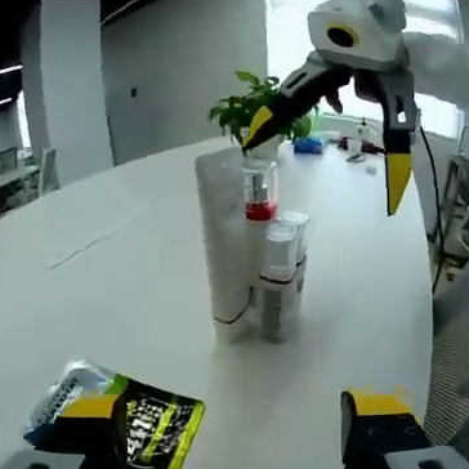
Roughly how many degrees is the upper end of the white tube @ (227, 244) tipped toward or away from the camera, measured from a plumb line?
away by 2°
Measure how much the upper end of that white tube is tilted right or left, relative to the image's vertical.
left by 3°
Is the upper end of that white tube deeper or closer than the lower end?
closer
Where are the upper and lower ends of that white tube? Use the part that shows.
(222, 148) and (232, 340)
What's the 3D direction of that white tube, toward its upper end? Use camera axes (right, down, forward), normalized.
(-0.03, -0.90, -0.44)
